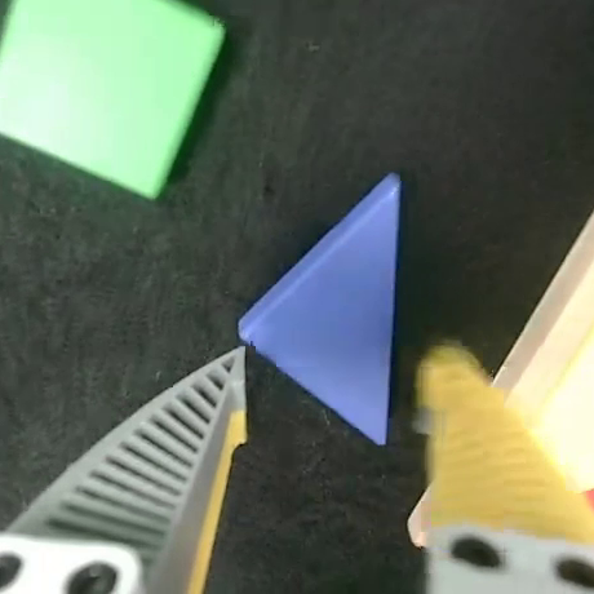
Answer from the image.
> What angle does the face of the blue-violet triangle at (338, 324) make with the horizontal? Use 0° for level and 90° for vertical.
2°
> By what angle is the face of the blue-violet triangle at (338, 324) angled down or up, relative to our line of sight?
Down by 29°
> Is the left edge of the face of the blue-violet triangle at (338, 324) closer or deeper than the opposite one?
Closer
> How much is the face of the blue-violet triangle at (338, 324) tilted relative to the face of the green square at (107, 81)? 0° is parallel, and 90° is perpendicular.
3°
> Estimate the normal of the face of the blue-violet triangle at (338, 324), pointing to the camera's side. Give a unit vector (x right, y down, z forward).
(0.07, 0.43, -0.90)
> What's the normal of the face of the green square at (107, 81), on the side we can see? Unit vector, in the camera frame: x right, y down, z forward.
(0.03, 0.39, -0.92)
